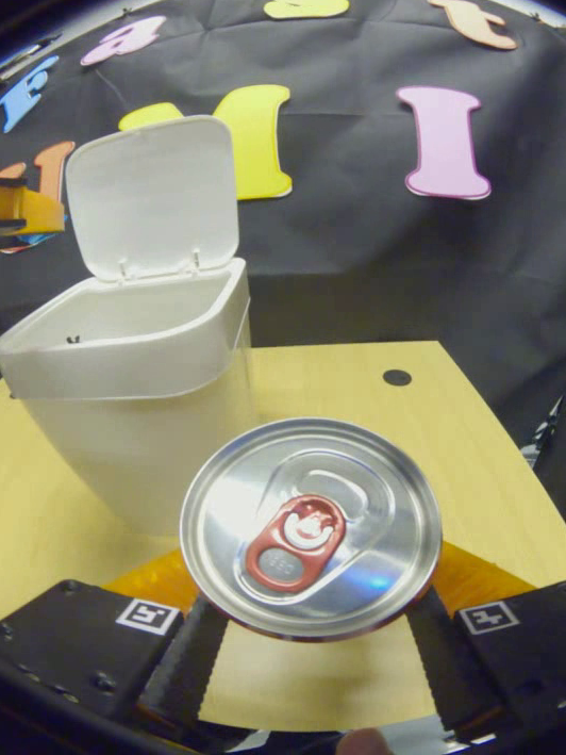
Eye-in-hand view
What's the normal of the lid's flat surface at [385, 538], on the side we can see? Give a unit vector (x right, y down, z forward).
x=-0.14, y=-0.57, z=-0.81

